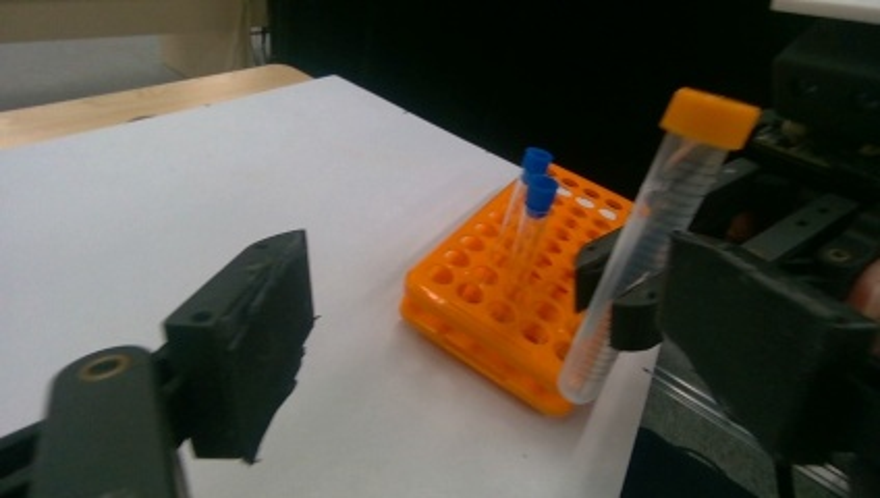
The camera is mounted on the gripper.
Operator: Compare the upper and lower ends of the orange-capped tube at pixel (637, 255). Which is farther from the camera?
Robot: Lower
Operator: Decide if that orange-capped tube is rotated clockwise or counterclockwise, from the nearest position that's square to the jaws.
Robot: CW
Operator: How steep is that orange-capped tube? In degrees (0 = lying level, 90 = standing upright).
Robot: 78 deg
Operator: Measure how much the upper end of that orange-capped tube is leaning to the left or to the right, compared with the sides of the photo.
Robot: 29 deg right
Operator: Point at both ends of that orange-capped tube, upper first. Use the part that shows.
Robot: (723, 98) and (561, 395)
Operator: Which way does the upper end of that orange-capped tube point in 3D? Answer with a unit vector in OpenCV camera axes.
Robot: [0.27, -0.85, -0.45]
